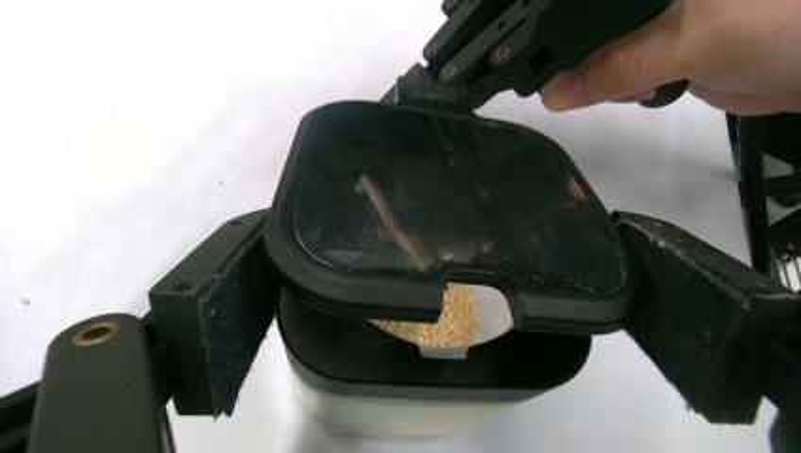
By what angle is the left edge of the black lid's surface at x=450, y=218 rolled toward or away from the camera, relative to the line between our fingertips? 9° toward
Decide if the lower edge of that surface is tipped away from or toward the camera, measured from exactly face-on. Toward
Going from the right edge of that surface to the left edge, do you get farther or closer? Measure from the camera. Closer
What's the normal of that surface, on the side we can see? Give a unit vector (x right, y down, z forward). (0.15, -0.67, -0.72)
